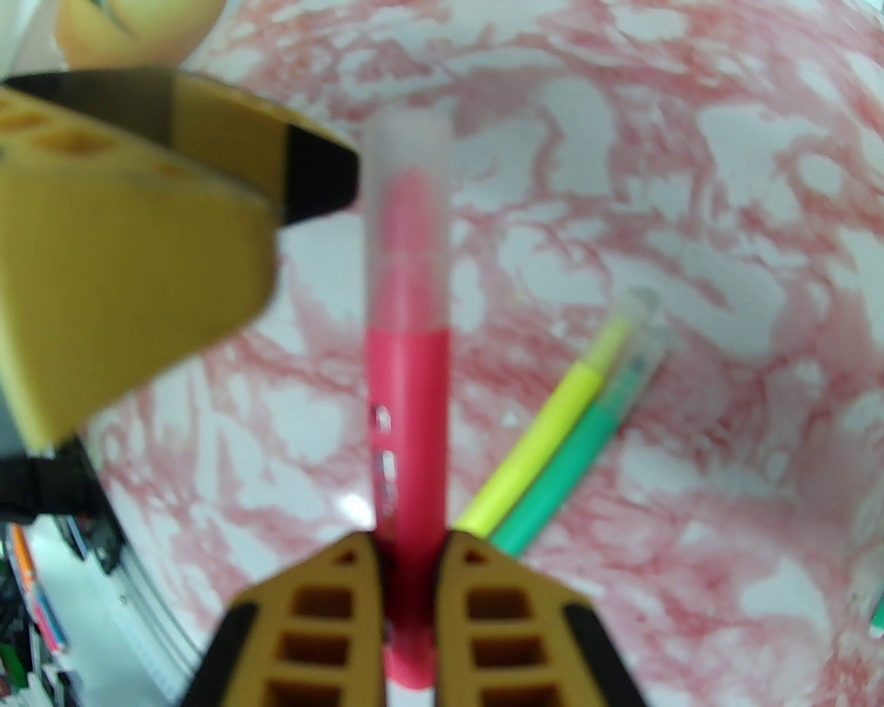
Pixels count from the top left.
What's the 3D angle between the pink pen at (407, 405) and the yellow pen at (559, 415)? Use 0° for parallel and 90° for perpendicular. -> 36 degrees
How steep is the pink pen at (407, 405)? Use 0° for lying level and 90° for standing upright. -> 19 degrees
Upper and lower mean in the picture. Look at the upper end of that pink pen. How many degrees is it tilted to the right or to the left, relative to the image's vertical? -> 1 degree left
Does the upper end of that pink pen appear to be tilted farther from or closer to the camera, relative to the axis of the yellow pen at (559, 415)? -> Closer
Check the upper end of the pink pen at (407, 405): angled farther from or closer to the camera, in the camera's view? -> Closer
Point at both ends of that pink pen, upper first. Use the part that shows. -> (405, 110) and (411, 689)
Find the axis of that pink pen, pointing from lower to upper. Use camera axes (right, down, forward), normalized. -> [0.00, -0.98, -0.18]
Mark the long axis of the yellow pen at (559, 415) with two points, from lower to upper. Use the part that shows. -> (465, 535) and (642, 286)
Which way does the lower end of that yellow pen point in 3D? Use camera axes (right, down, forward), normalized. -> [-0.58, 0.81, 0.03]
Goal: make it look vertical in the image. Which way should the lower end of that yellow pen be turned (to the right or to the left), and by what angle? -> Turn it 36 degrees right
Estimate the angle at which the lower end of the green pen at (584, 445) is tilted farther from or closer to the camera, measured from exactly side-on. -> 1 degree farther
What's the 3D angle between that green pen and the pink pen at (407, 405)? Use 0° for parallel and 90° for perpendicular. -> 35 degrees
